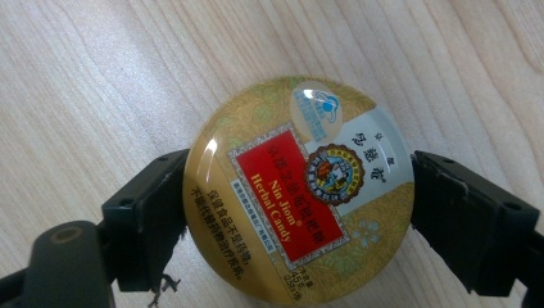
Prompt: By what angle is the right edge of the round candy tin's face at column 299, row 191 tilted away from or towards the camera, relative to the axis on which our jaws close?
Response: 3° away from the camera

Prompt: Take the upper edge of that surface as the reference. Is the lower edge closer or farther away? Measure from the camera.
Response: Farther away

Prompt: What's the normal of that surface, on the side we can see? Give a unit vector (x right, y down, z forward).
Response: [0.06, 0.07, -1.00]

